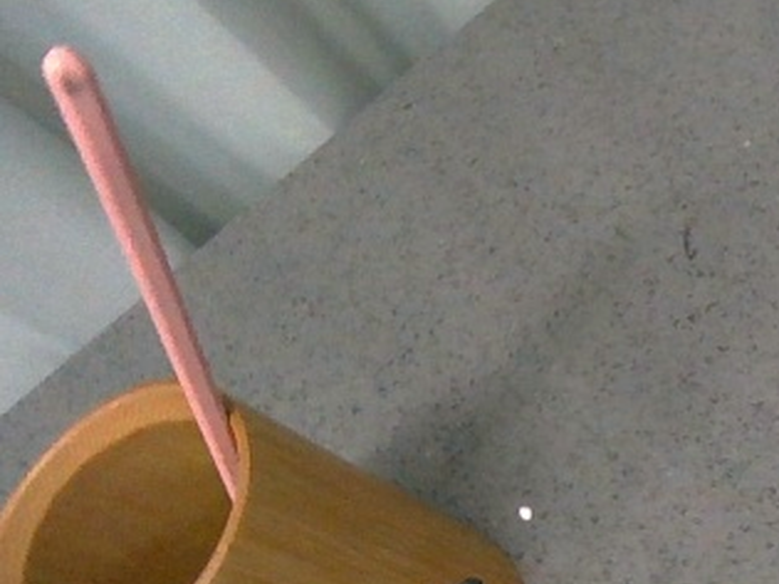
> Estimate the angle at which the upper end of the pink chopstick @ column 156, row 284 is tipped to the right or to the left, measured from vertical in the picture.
to the left by 22°
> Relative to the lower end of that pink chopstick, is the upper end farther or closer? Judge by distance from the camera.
closer
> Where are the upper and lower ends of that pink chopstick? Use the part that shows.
column 59, row 47 and column 242, row 495
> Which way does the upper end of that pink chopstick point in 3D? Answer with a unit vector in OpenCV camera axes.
x=-0.16, y=-0.82, z=-0.54
